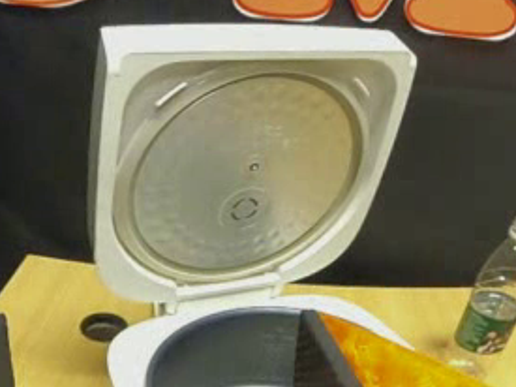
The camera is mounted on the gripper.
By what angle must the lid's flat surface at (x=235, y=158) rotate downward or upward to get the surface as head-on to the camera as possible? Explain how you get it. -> Normal (right, down, forward): [0.41, 0.57, -0.71]
Result: Turn it 35 degrees upward
